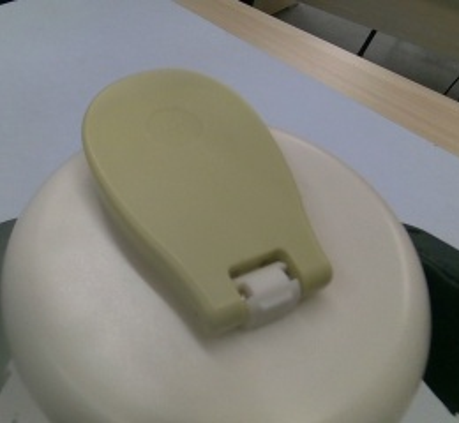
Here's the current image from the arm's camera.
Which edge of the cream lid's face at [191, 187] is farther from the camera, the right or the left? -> Right
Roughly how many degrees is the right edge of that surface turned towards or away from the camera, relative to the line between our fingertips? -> Away by 4°
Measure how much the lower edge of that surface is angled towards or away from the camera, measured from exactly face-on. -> Towards by 33°
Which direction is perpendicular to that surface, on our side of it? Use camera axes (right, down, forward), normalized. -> (0.23, -0.49, -0.84)
